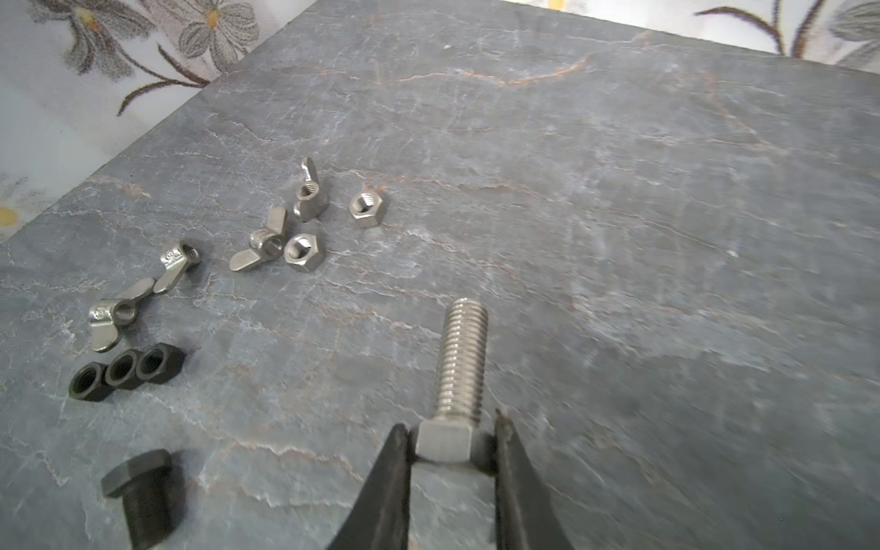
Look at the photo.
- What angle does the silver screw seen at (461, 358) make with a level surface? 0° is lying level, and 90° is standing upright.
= 14°
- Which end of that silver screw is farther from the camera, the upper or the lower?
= Upper
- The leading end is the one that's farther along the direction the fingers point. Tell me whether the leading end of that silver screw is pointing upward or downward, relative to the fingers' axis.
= Up
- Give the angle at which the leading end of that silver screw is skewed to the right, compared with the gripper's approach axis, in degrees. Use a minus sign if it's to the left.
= 5
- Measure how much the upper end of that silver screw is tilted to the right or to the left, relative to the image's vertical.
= Right by 3°
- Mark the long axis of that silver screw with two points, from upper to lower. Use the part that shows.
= (465, 298) and (458, 425)
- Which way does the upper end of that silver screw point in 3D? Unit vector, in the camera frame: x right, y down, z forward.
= [0.10, -0.76, 0.64]
